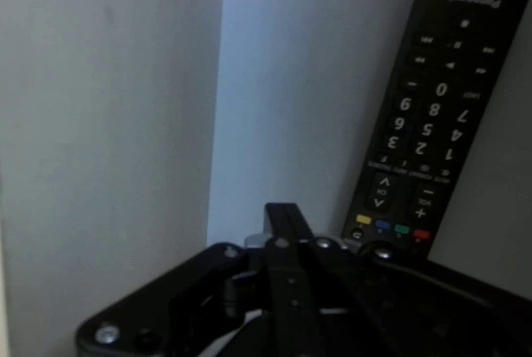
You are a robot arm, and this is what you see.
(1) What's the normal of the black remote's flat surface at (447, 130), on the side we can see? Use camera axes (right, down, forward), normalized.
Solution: x=-0.14, y=0.19, z=-0.97
